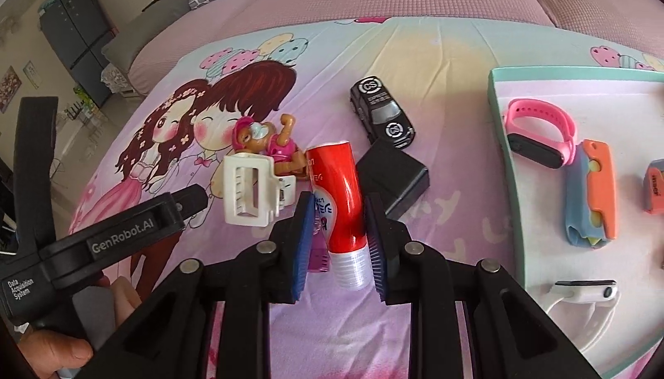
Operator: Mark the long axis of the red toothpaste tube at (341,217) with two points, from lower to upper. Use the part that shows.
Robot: (355,289) and (328,143)
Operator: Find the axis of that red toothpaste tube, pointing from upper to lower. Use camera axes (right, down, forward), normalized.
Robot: (0.18, 0.98, 0.07)
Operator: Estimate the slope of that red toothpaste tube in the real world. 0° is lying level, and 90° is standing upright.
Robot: 33 degrees
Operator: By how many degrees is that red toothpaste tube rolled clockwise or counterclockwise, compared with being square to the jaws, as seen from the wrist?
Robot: counterclockwise by 11 degrees
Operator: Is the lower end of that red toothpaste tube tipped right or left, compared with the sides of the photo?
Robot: right
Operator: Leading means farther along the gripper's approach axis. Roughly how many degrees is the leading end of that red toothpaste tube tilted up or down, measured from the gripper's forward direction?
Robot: up by 66 degrees
